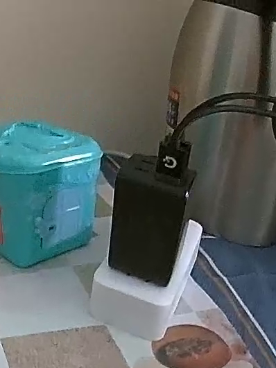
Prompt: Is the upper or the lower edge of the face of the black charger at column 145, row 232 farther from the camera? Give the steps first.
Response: Normal (right, down, forward): [-0.23, 0.39, -0.89]
Result: The lower edge

